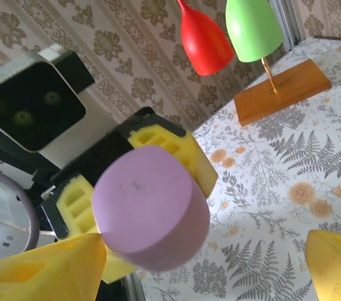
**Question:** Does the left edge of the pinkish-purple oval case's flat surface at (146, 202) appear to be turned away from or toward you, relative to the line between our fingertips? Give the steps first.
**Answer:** Normal (right, down, forward): (-0.46, -0.65, -0.61)
Line between the fingertips: (0.99, -0.02, -0.13)
Result: Away from me

